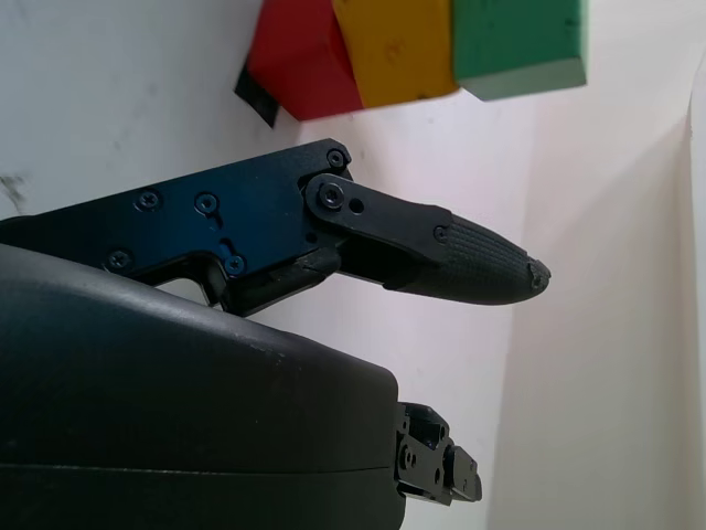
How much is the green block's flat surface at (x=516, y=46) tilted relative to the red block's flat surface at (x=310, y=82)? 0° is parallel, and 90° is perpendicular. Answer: 43 deg
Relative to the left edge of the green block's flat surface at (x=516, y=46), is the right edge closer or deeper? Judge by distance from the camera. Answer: Closer
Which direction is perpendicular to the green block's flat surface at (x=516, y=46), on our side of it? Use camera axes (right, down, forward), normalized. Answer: [-0.47, 0.49, -0.73]
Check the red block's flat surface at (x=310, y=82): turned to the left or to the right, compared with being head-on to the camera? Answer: Left
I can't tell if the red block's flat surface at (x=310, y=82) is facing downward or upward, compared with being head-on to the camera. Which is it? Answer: Down
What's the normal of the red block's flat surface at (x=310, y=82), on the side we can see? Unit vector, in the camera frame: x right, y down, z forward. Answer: [-0.19, 0.95, -0.25]
